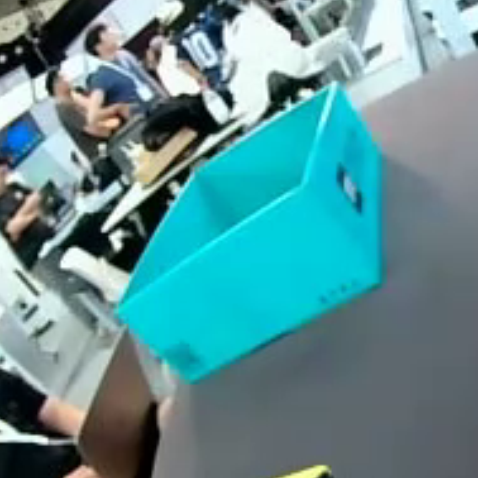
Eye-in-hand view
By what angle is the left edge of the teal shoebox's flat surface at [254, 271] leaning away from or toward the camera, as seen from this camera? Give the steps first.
Normal (right, down, forward): (-0.19, 0.53, -0.82)
Result: 11° away from the camera.
